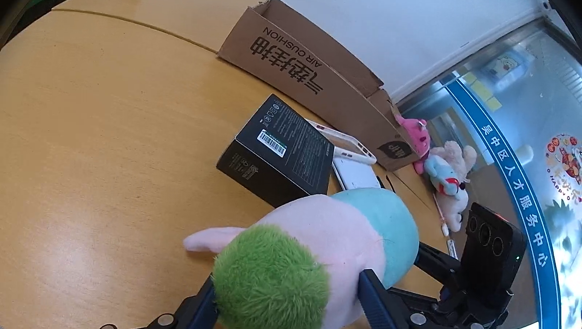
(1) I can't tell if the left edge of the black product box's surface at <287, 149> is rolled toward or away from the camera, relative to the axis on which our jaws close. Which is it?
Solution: Toward the camera.
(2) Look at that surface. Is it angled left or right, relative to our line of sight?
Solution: Right.
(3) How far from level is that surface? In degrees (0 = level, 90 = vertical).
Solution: 1°.
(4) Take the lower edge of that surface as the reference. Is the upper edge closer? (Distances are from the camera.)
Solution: Nope.
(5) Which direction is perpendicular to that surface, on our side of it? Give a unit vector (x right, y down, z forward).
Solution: x=0.59, y=-0.52, z=-0.61
